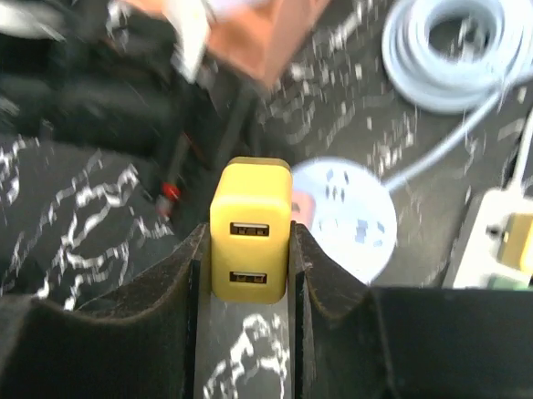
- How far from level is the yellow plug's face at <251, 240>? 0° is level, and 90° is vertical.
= 26°
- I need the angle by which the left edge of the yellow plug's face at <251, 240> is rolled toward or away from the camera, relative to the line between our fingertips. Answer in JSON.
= {"direction": "away", "degrees": 5}
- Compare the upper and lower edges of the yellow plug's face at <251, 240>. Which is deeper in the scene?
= lower
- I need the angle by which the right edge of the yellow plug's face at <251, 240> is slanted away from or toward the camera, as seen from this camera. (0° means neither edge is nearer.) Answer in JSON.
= {"direction": "toward", "degrees": 8}
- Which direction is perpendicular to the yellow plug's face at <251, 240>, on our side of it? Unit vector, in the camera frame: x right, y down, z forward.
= [-0.09, 0.39, -0.92]
